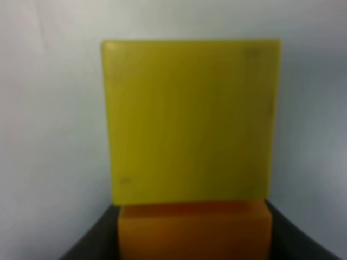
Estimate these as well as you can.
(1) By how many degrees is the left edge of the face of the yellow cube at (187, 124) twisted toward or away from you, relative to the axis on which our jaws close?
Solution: 4° toward
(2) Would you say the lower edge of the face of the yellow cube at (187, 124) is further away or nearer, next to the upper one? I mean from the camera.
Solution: further away
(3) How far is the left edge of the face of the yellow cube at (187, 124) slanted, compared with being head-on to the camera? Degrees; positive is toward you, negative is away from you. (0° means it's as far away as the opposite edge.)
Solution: 9
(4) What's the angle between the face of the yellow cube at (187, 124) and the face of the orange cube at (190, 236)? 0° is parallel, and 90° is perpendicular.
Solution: 4°
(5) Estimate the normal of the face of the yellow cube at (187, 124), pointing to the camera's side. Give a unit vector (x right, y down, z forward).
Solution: [0.10, 0.34, -0.94]
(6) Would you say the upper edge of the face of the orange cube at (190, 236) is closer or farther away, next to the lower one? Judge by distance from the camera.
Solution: closer
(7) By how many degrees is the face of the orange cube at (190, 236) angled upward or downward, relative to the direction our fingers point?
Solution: 4° up
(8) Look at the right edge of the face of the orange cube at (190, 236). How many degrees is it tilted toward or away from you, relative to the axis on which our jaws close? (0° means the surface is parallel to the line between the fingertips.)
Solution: 1° away
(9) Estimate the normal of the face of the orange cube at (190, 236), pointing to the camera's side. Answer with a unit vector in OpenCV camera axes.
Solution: [0.04, 0.32, -0.95]
